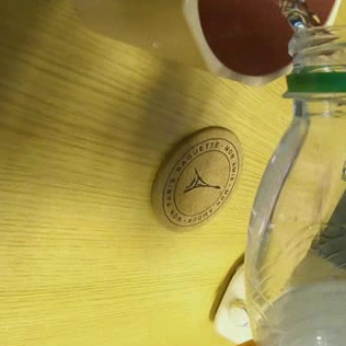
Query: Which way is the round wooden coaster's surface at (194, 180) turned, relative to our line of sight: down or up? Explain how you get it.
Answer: Normal (right, down, forward): (0.64, 0.29, -0.71)
Result: Down.
